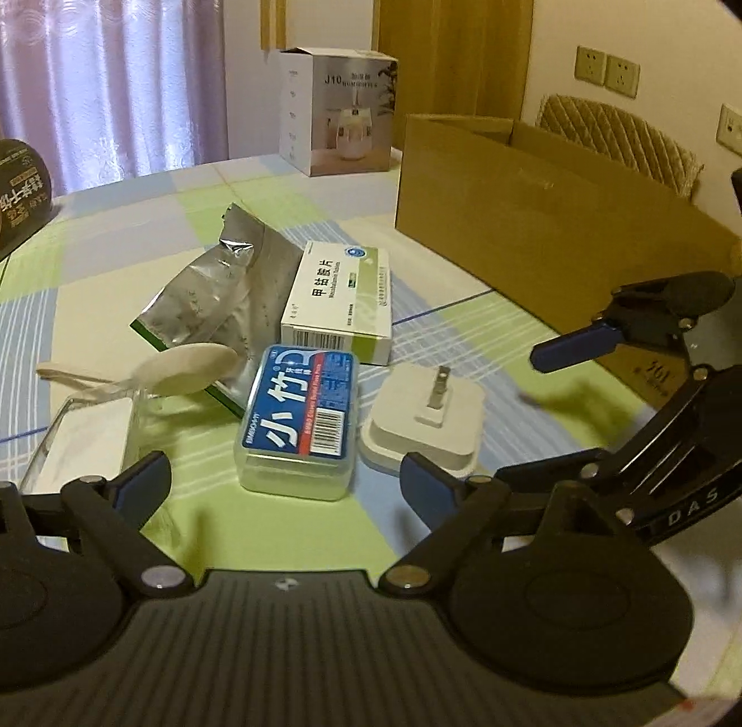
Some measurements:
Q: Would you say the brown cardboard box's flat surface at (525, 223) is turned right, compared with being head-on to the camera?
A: no
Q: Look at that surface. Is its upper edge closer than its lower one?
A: yes
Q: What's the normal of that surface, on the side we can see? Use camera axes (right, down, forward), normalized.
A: [-0.76, 0.39, -0.52]
